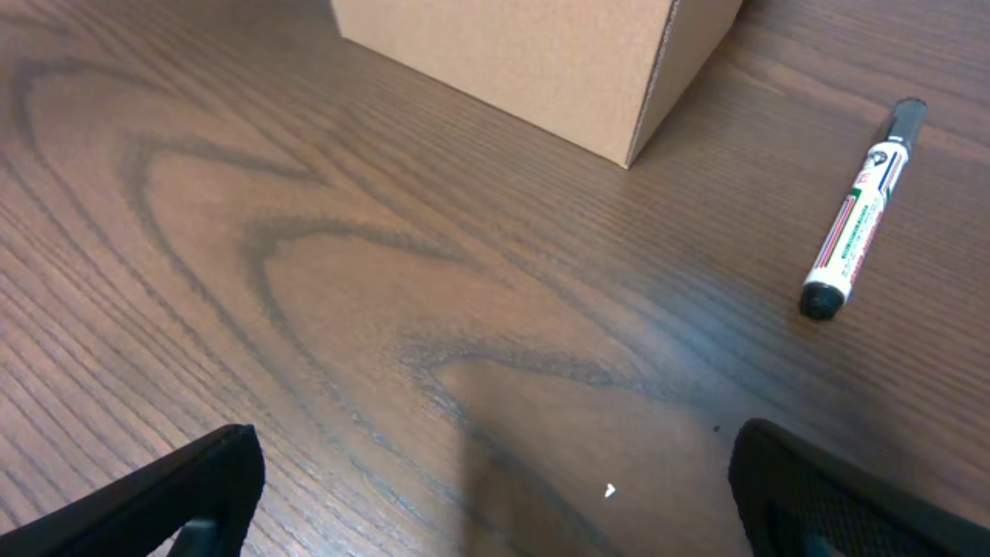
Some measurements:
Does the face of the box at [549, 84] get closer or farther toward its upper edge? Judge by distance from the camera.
Closer.

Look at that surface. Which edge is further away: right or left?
The left edge.

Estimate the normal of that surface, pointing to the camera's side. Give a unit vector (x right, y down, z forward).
[-0.57, 0.75, -0.35]

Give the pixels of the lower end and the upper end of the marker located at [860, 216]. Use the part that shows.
[810, 318] and [917, 99]

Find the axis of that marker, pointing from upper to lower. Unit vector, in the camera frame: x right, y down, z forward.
[-0.61, 0.69, -0.40]

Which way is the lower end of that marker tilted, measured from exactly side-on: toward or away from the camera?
Toward the camera.

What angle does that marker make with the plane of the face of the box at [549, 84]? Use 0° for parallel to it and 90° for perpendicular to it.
85 deg.

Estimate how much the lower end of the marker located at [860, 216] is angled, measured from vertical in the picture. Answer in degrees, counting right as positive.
-26

